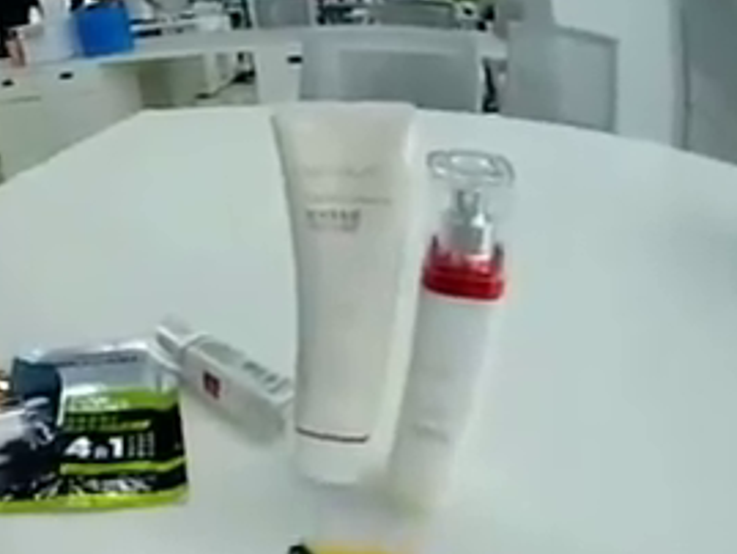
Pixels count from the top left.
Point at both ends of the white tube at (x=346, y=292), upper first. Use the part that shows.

(x=341, y=103) and (x=325, y=479)

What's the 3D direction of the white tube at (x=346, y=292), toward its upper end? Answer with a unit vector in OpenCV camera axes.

(0.05, -0.92, -0.38)

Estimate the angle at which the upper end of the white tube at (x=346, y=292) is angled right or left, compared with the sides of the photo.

Right by 2 degrees

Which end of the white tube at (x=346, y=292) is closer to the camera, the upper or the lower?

Upper

